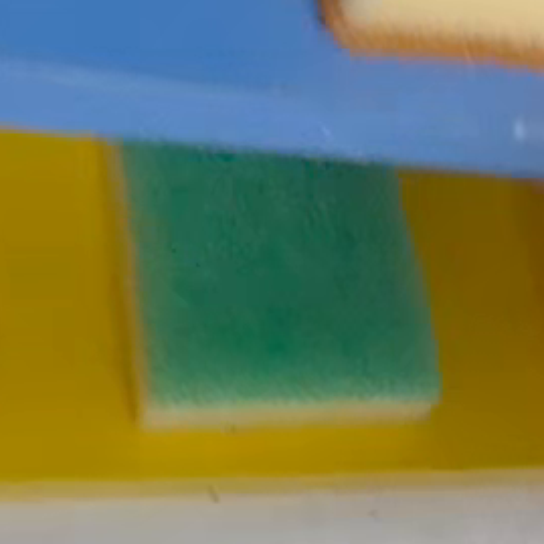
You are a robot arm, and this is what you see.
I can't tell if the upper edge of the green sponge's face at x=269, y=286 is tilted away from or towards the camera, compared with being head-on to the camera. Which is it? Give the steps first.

Normal (right, down, forward): [0.28, -0.45, -0.85]
Result: away

